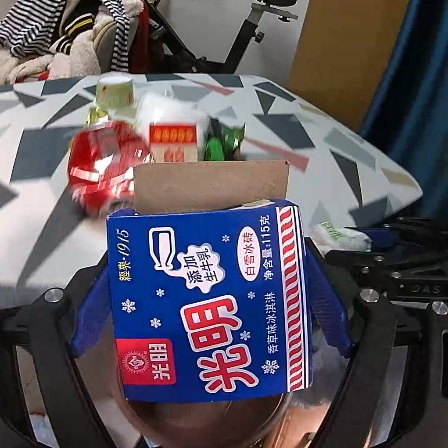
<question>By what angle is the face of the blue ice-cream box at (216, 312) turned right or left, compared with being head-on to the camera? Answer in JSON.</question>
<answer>{"direction": "right", "degrees": 4}</answer>
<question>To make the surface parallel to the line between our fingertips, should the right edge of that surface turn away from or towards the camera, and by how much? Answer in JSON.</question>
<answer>{"turn": "towards", "degrees": 2}</answer>
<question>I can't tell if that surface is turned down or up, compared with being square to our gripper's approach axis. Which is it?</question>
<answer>Up</answer>
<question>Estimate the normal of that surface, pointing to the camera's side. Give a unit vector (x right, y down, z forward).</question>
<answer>(0.10, -0.13, -0.99)</answer>
